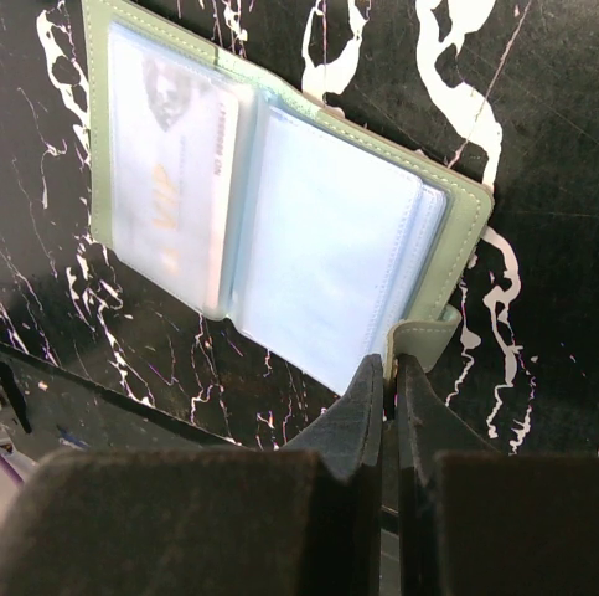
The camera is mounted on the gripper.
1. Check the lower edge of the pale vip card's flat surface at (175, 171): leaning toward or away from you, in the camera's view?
away
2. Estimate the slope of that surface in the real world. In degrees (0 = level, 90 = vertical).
2°
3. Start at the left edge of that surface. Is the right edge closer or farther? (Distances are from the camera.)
closer
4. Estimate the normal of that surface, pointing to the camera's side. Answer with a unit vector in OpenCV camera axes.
x=-0.63, y=0.39, z=-0.67
